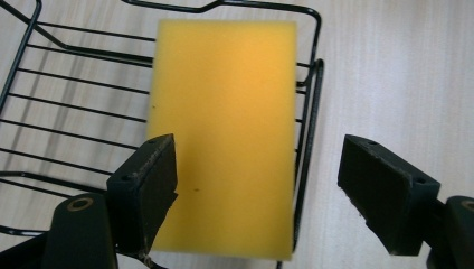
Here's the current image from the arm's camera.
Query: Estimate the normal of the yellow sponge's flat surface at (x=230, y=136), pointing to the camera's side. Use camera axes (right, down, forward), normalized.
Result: x=-0.05, y=-0.13, z=-0.99
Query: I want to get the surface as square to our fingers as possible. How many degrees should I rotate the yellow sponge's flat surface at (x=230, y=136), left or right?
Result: turn it right by 3 degrees
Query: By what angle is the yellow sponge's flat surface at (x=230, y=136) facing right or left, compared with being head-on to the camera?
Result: left by 4 degrees
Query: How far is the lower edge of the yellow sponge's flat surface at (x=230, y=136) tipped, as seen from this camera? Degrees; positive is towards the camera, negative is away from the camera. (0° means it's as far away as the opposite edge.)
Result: 7
